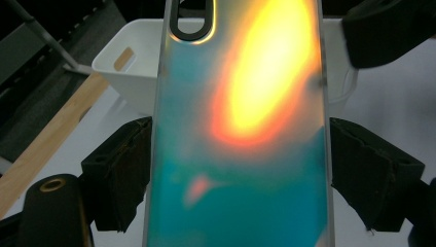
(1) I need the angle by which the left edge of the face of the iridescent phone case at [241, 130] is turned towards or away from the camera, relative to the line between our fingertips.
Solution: 0 deg
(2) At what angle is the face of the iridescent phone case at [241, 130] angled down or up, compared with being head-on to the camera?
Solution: Up by 9 deg
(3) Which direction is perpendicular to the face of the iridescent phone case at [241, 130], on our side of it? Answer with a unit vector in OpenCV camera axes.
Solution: (0.00, -0.18, -0.98)
